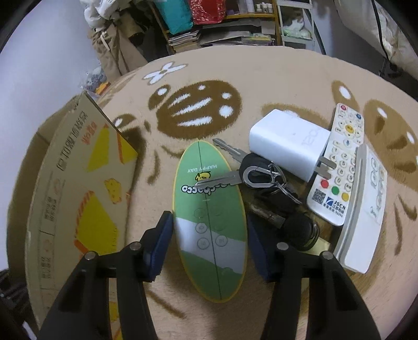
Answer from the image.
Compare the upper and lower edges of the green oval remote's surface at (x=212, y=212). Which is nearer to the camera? The lower edge
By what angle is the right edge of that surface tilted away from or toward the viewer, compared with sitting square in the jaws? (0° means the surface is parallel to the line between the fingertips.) 7 deg toward the viewer
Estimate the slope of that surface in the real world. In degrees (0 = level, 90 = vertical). 9 deg
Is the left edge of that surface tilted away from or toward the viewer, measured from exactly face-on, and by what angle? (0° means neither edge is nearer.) 6 deg away from the viewer
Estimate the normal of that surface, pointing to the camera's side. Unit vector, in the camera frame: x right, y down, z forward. x=-0.11, y=-0.54, z=-0.84
